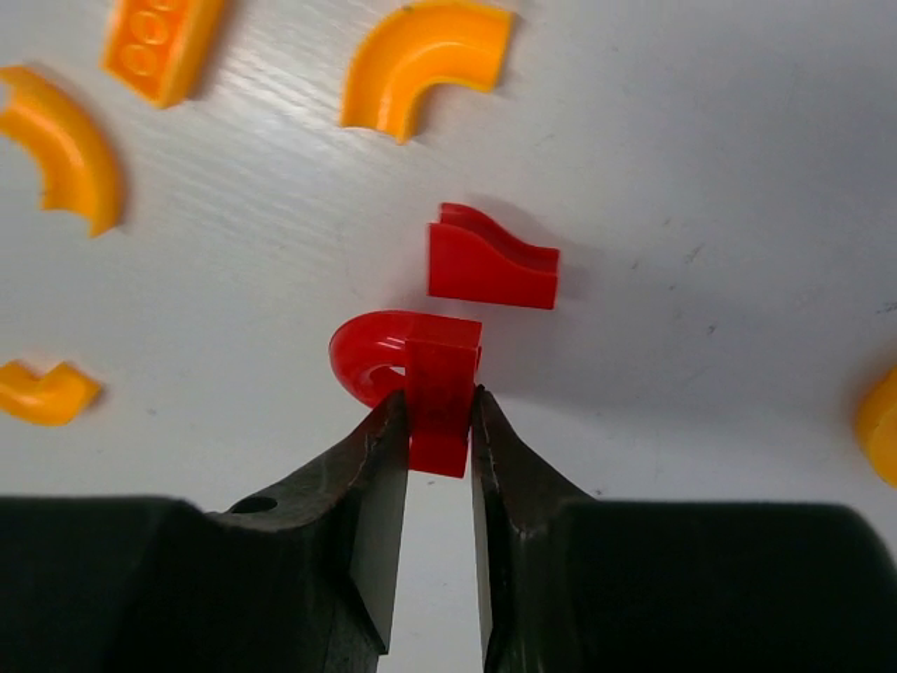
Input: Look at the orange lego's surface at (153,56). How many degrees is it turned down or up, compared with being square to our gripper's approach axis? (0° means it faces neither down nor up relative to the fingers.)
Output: 18 degrees up
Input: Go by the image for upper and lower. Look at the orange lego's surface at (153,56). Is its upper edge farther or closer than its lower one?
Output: closer
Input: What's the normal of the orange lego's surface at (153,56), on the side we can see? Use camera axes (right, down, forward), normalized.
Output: (-0.05, 0.54, -0.84)
